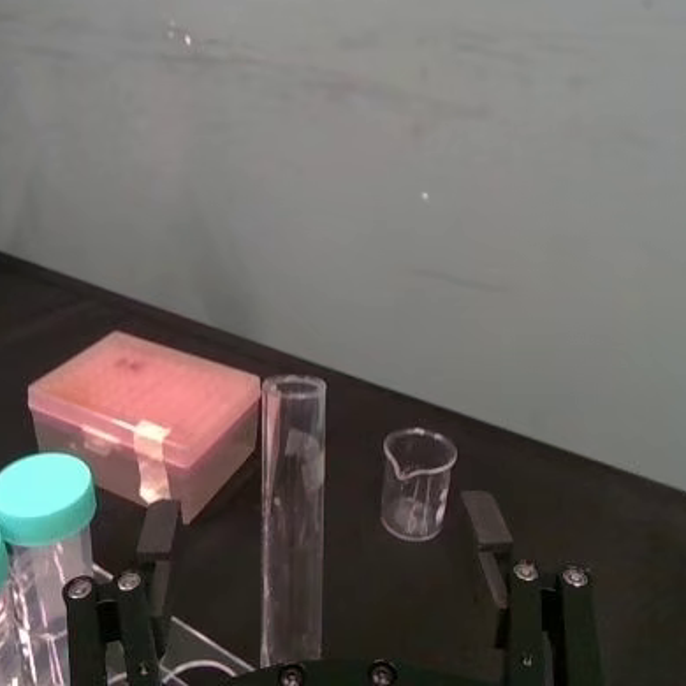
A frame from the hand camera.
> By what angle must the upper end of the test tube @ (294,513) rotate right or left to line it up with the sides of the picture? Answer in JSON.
{"turn": "left", "degrees": 1}
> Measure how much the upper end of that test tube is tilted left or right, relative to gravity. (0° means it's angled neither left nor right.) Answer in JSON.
{"direction": "left", "degrees": 1}
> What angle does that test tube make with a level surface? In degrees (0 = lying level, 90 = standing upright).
74°
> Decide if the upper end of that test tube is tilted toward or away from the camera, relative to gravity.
away
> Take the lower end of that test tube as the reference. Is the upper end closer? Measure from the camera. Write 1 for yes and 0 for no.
1
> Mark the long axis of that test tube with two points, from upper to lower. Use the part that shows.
(296,377) and (291,666)
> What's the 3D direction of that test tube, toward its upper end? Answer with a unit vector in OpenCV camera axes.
[0.03, -0.96, -0.27]
